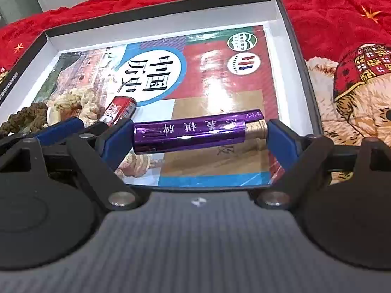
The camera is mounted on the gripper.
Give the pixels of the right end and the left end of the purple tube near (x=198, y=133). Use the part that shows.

(x=264, y=122) and (x=132, y=140)

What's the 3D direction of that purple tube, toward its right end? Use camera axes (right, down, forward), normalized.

x=0.98, y=-0.15, z=0.11

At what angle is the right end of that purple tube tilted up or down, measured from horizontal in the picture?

8° up

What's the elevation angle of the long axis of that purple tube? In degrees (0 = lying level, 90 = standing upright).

14°

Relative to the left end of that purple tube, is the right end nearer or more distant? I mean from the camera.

more distant

